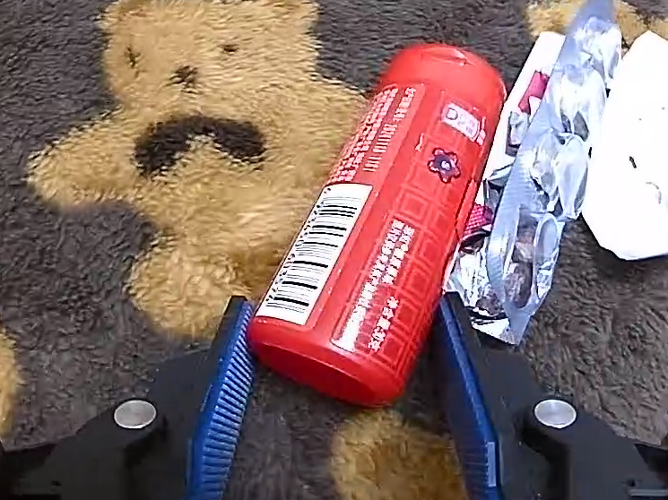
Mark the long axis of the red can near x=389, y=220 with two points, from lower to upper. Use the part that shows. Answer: x=320, y=394 and x=454, y=45
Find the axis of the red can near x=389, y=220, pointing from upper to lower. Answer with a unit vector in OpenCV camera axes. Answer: (-0.36, 0.84, -0.40)
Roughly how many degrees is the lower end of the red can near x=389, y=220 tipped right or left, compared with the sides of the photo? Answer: left by 21°
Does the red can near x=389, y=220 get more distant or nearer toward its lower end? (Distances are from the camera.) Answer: nearer
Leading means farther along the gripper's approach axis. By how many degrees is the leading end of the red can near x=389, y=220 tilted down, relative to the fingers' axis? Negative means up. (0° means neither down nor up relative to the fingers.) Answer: -41
